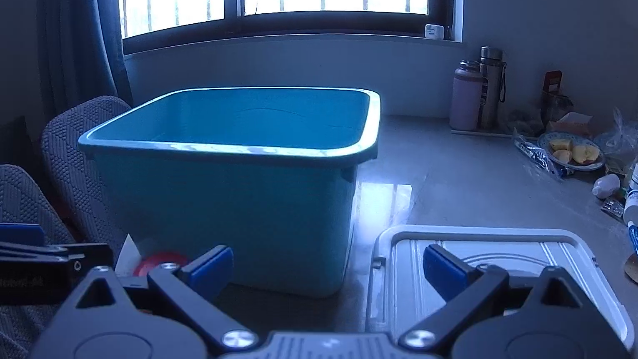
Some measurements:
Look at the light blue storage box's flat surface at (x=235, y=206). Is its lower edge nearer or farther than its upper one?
farther
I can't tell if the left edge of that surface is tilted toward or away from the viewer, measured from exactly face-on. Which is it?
away
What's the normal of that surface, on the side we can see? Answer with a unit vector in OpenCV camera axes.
x=-0.17, y=0.57, z=-0.80
